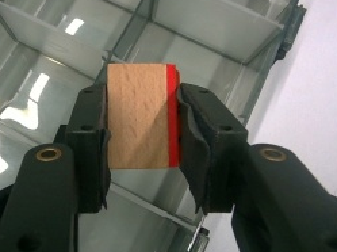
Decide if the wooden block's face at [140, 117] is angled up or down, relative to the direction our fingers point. Up.
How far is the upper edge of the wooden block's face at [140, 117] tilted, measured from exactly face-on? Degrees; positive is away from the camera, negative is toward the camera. 2
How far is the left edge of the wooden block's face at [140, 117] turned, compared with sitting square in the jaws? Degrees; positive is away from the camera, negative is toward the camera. -2
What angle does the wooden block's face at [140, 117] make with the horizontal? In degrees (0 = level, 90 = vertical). 11 deg.
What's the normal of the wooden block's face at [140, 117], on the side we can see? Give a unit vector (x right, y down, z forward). (0.18, -0.01, -0.98)
